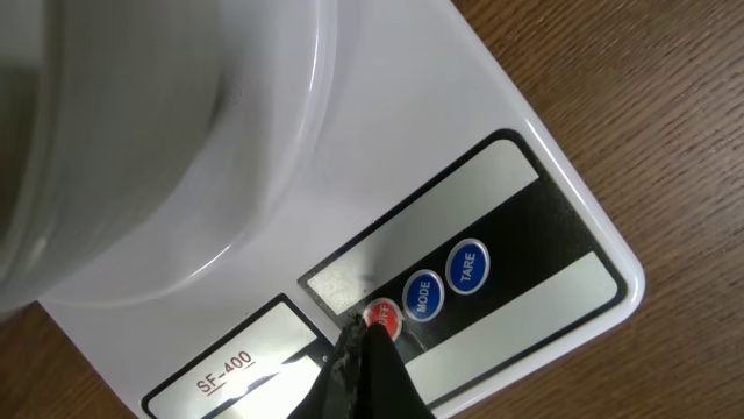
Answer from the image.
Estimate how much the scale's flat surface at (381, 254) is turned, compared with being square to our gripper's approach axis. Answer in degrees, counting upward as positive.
11
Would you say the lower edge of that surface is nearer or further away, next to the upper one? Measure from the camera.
Further away
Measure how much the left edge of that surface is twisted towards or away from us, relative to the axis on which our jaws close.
Away from us by 7 deg
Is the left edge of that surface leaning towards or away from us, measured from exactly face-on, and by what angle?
Away from us by 6 deg
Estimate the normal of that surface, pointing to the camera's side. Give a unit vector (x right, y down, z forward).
[-0.12, 0.26, -0.96]
